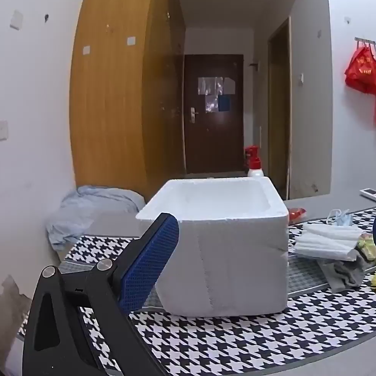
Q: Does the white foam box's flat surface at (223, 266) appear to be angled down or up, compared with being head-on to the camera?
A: down
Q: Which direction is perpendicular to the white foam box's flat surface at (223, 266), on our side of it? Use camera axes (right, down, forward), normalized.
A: [-0.18, 0.30, -0.94]
